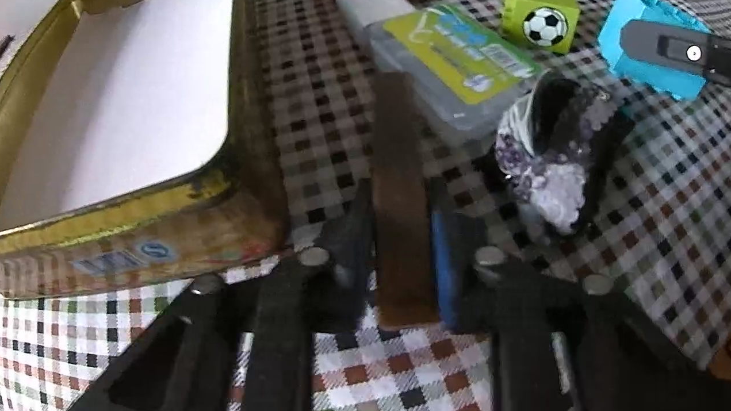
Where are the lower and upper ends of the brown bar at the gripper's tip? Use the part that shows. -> (x=408, y=329) and (x=394, y=72)
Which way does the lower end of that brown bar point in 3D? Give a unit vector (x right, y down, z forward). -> [-0.01, 0.88, -0.48]
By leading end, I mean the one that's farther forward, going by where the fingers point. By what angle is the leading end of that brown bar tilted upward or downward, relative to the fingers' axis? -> upward by 29°
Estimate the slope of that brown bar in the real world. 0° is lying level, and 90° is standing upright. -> 0°
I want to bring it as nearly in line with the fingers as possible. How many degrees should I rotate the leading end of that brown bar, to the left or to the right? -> turn it to the right by 3°
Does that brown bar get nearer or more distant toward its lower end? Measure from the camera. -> nearer
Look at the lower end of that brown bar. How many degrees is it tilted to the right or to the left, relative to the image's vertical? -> to the right by 3°
